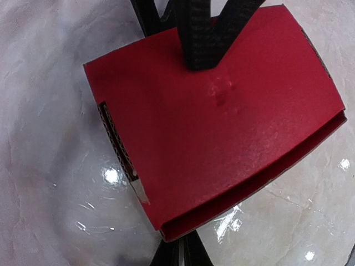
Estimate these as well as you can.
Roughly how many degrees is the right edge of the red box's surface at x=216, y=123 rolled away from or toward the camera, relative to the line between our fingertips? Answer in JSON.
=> {"direction": "away", "degrees": 5}
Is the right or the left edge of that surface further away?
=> right
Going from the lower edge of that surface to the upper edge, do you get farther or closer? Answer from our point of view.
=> farther
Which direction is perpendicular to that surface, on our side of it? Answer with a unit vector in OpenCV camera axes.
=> x=0.08, y=-0.13, z=-0.99
